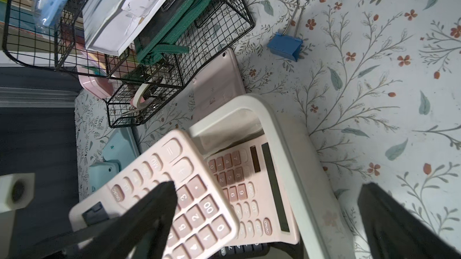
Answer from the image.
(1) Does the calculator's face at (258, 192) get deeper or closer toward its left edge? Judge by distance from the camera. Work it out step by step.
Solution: Normal (right, down, forward): x=-0.64, y=0.05, z=-0.77
Result: Deeper
